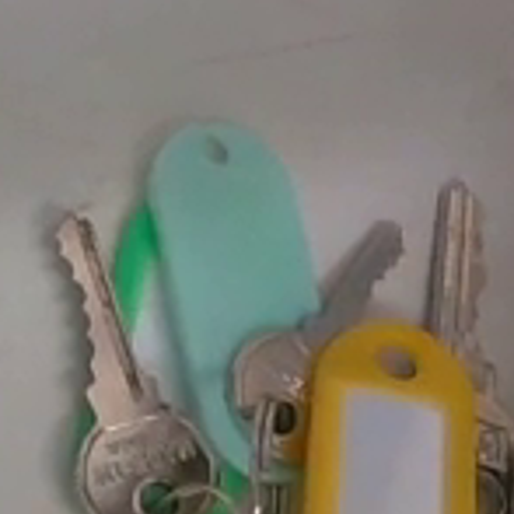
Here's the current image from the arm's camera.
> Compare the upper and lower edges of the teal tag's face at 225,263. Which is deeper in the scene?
upper
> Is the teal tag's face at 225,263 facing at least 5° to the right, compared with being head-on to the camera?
yes
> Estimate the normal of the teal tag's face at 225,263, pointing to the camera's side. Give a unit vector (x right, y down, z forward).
[0.38, -0.26, -0.89]
